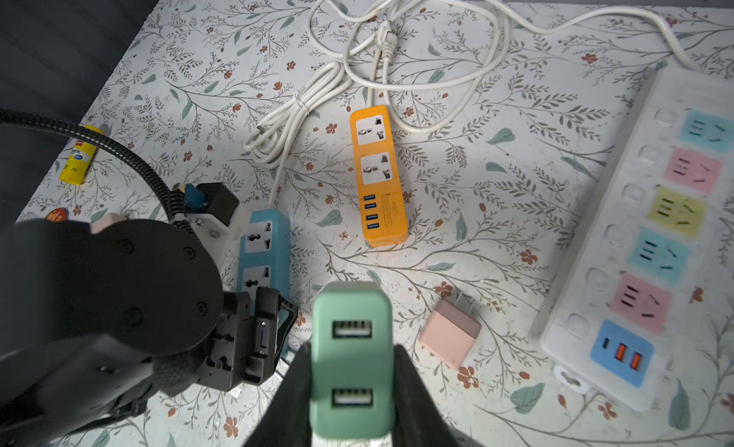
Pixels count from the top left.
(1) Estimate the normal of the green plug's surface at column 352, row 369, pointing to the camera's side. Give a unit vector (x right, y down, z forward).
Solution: (0.02, -0.13, -0.99)
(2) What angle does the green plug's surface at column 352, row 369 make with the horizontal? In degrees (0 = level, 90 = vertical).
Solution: 14°
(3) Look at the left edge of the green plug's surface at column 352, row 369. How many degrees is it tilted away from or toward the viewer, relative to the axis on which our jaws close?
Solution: away by 2°
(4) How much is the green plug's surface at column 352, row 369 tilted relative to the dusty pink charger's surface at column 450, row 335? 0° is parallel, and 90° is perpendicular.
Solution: 14°
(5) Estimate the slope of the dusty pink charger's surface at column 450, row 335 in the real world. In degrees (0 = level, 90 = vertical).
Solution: 2°
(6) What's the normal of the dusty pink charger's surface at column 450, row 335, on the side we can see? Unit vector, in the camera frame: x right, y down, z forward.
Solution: (-0.19, -0.25, -0.95)
